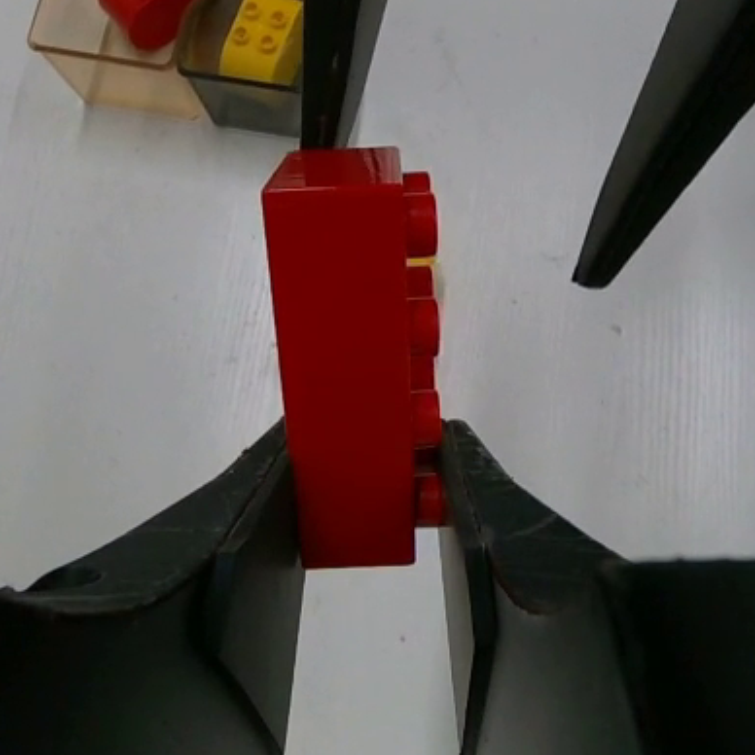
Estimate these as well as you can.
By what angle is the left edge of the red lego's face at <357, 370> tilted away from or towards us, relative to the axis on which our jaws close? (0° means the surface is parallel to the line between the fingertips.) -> towards us by 3 deg
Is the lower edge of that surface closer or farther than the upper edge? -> farther
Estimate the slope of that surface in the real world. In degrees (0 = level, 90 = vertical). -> 34 deg
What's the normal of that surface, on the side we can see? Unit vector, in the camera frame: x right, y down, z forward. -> x=0.03, y=0.42, z=-0.91
